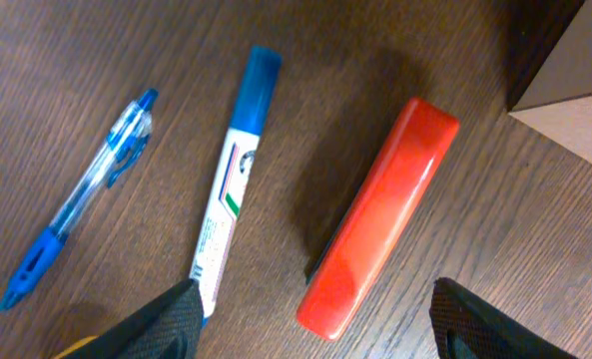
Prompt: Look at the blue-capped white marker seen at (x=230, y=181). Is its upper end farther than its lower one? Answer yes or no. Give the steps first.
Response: Ends: upper (x=266, y=48); lower (x=193, y=320)
Axis, lower to upper (right, down, forward): x=0.28, y=-0.95, z=-0.12
Result: no

